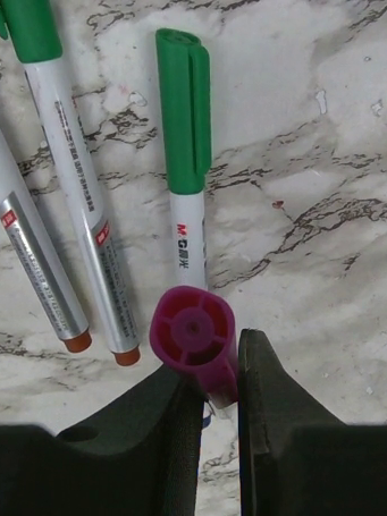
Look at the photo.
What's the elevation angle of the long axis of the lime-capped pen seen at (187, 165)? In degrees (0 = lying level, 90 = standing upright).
1 deg.
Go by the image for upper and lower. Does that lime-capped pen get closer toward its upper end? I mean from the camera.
Yes.
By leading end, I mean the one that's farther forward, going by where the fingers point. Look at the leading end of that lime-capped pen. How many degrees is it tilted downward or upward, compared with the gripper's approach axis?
73 deg up.
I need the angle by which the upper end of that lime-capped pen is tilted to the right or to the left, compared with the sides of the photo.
2 deg left.
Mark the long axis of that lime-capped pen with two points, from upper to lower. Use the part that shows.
(183, 29) and (192, 289)
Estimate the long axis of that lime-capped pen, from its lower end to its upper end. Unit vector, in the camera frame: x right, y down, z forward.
[-0.03, -0.86, -0.51]
